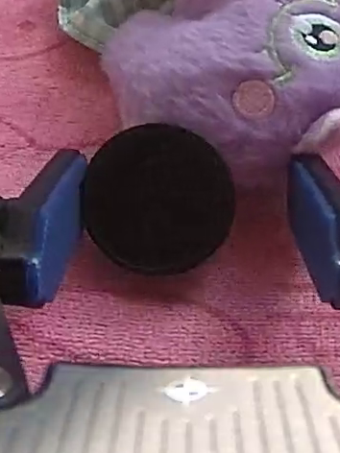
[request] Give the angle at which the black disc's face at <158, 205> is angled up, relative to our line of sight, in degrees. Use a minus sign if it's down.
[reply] -13
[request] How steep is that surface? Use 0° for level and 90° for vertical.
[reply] 56 deg
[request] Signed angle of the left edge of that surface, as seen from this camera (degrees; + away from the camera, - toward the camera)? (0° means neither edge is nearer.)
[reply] -1
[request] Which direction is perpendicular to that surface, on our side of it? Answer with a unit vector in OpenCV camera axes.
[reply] [0.03, 0.26, -0.97]
